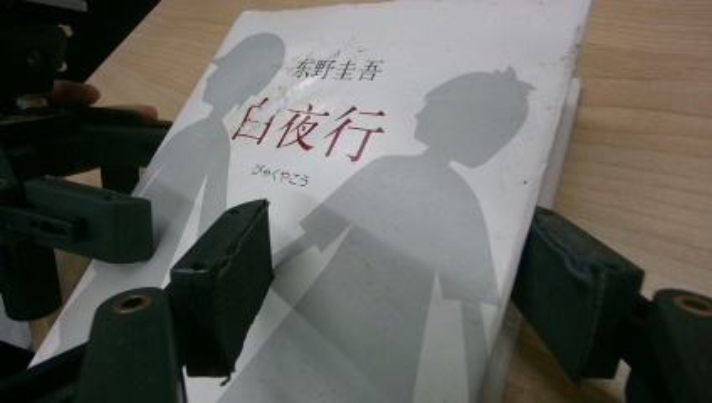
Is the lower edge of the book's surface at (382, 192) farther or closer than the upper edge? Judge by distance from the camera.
closer
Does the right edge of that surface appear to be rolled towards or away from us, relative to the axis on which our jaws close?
towards us
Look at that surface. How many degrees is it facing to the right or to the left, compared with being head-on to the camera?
22° to the left
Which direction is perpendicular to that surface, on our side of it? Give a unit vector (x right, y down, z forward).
(-0.40, -0.42, -0.82)
